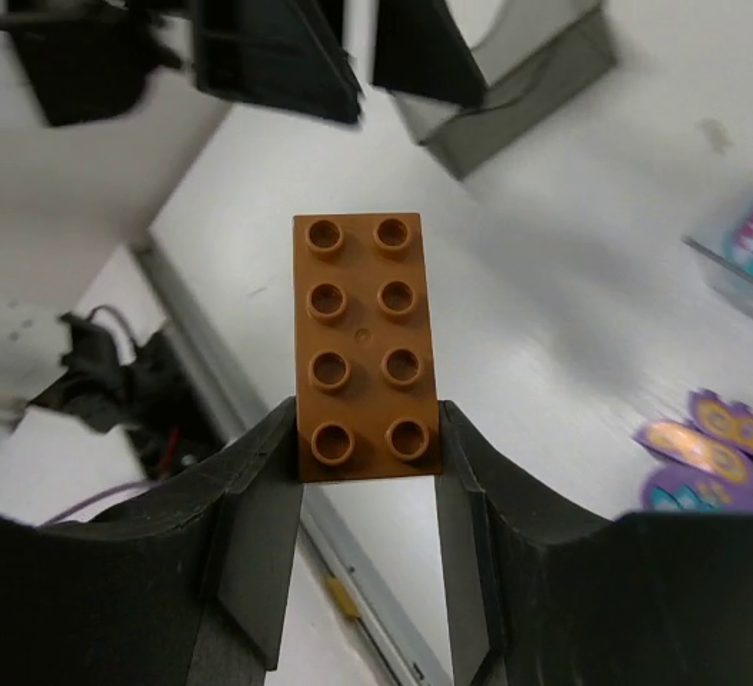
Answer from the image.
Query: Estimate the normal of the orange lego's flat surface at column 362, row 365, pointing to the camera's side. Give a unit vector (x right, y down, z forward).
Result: (0.03, -0.28, -0.96)
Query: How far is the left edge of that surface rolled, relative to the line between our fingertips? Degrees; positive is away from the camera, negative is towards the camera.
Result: -3
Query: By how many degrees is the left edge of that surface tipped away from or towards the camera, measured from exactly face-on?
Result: 0 deg
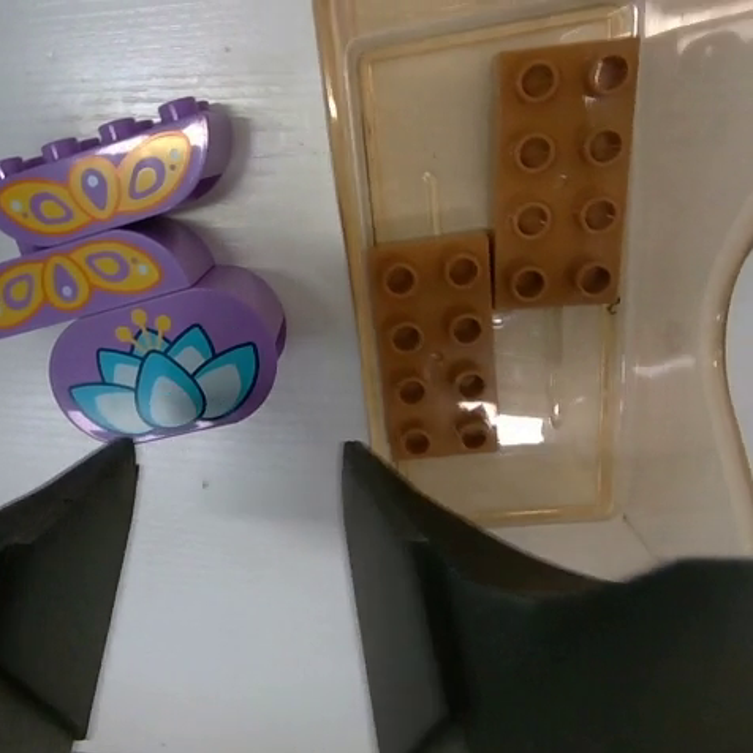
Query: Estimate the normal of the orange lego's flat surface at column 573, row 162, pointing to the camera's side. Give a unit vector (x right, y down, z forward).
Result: (-0.01, 0.35, -0.94)
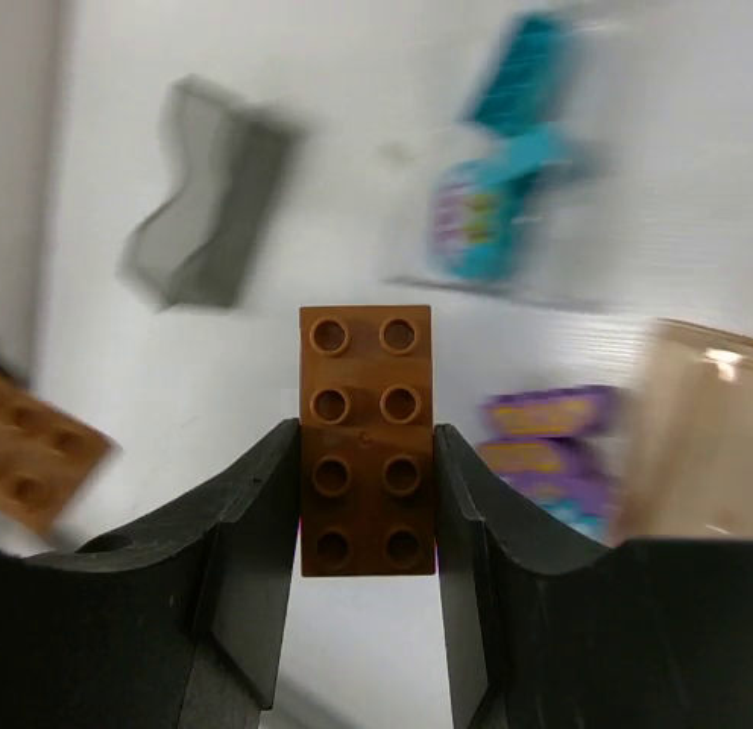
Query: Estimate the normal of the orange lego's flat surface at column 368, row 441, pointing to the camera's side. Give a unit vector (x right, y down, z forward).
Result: (0.01, -0.13, -0.99)
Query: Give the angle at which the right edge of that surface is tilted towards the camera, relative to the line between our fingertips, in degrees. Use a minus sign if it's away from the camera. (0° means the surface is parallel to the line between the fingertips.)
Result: -2
